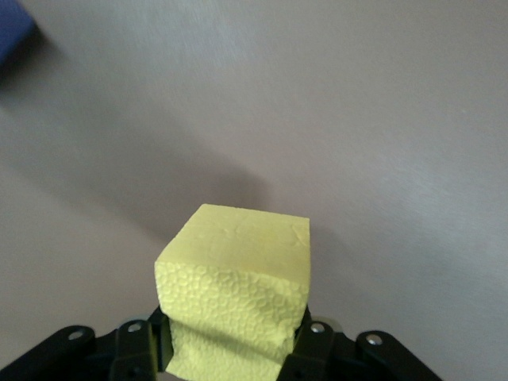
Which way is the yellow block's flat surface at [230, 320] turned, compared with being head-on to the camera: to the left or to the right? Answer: Left.
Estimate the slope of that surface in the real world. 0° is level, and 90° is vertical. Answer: 8°.
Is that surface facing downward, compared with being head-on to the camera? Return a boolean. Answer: True
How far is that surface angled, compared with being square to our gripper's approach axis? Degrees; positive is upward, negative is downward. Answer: -14
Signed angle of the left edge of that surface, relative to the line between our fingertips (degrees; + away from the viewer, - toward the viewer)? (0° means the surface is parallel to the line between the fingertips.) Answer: 10
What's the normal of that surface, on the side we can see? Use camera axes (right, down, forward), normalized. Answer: x=-0.18, y=0.32, z=-0.93
